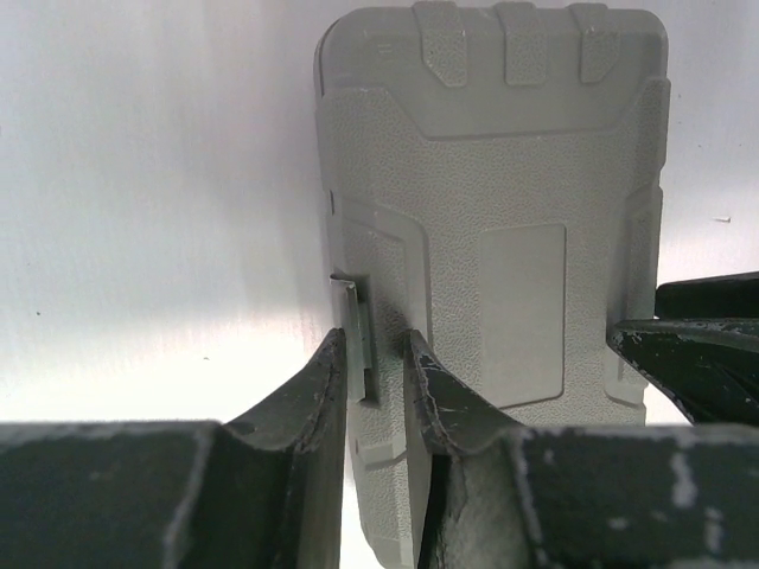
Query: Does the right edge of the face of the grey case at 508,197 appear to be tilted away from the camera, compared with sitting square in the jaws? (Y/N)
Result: Y
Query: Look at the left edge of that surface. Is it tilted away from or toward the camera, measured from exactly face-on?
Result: toward
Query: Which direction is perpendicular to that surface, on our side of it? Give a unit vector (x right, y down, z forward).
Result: x=0.21, y=0.21, z=-0.95
